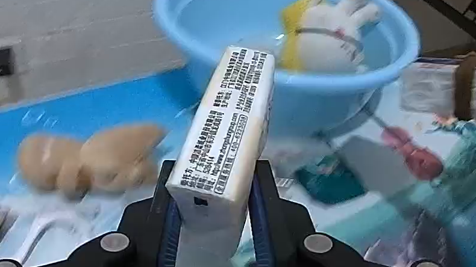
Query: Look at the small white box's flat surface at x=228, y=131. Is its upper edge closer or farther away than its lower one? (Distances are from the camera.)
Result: farther away
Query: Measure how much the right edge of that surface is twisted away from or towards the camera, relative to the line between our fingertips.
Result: away from the camera by 2°
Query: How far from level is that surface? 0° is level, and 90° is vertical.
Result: 14°
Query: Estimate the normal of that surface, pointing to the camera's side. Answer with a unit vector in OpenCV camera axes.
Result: [0.10, -0.53, -0.84]
